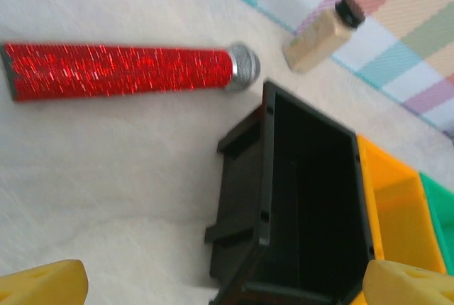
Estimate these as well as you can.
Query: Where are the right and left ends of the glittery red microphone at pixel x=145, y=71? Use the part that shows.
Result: x=259, y=70 and x=5, y=73
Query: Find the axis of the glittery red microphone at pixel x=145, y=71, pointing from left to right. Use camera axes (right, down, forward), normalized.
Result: x=0.77, y=-0.18, z=0.61
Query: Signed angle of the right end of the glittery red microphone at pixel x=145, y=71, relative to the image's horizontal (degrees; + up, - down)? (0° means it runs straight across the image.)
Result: 1
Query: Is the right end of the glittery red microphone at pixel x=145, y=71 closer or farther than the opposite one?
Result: Farther
